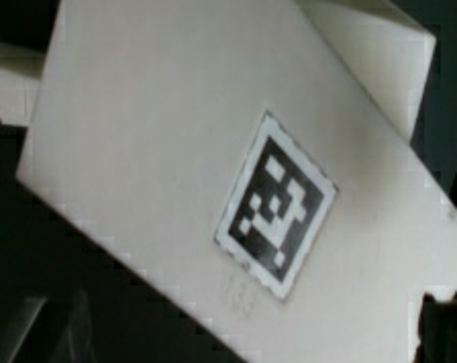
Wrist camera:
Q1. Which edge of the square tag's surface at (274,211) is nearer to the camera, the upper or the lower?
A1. upper

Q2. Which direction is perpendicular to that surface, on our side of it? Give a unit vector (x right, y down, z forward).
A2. (0.07, 0.45, -0.89)

